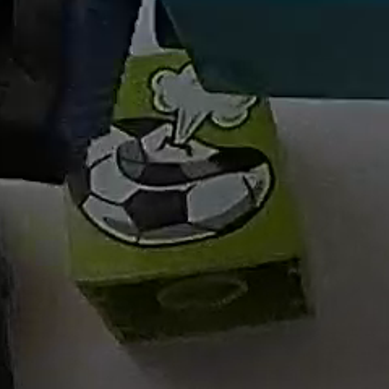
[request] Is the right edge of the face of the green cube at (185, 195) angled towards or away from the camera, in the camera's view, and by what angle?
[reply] 5° towards
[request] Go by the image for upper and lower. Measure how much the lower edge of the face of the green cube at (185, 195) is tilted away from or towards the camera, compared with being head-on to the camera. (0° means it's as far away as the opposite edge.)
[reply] 24° towards
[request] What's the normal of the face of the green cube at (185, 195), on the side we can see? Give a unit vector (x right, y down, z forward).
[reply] [-0.08, -0.40, -0.91]
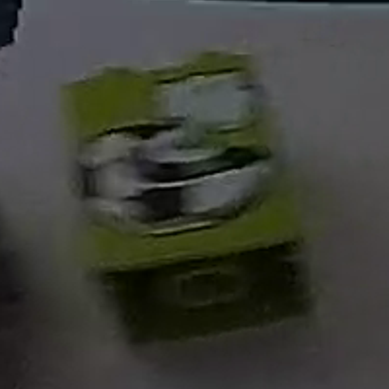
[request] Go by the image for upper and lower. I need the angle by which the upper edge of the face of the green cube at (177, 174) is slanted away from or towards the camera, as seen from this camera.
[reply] 32° away
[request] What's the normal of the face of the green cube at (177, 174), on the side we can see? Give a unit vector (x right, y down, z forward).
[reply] [-0.11, -0.51, -0.86]
